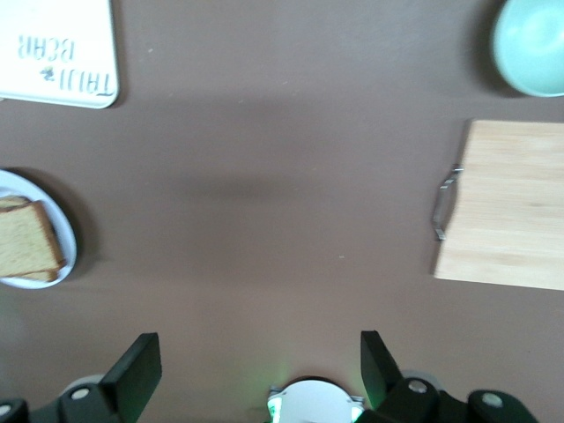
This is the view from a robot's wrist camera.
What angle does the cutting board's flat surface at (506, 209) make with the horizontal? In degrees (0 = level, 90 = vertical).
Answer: 0 degrees
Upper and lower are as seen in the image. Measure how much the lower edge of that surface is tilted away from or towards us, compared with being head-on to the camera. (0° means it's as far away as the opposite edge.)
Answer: away by 25 degrees
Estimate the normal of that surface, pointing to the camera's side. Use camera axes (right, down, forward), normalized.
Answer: x=-0.13, y=0.39, z=-0.91
